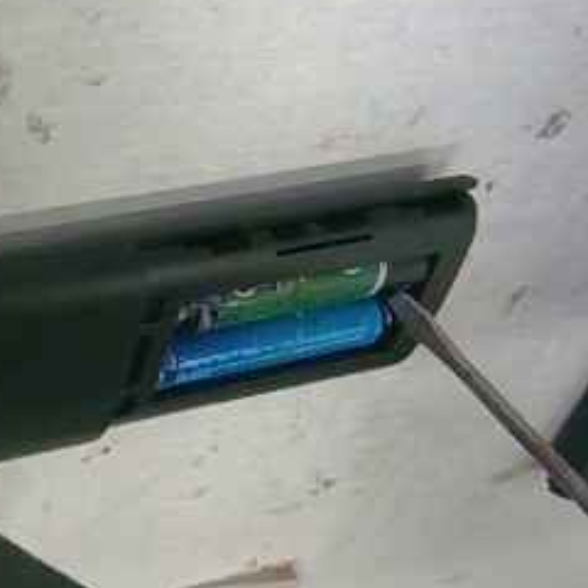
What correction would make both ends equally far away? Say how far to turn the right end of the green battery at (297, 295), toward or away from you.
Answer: Turn it 40° toward me
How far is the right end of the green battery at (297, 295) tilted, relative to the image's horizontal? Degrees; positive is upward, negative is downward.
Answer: 11
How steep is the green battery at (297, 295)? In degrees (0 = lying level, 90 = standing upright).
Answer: 1°
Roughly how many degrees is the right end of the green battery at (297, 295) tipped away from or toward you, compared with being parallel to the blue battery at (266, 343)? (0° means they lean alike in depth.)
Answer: 1° away
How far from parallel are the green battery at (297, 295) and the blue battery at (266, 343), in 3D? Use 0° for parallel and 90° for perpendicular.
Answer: 1°
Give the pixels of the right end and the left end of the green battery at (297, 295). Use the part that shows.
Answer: (427, 268) and (178, 319)
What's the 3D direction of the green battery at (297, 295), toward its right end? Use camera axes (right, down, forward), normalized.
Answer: x=0.75, y=-0.17, z=0.63
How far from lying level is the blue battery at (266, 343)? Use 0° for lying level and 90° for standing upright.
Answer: 0°
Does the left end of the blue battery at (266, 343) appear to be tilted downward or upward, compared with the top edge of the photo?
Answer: Down
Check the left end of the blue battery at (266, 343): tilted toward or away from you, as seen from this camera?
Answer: Toward
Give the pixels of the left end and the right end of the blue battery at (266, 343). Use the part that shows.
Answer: (152, 367) and (390, 317)
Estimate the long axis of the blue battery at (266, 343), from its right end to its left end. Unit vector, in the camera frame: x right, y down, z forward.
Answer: x=-0.76, y=0.17, z=-0.62
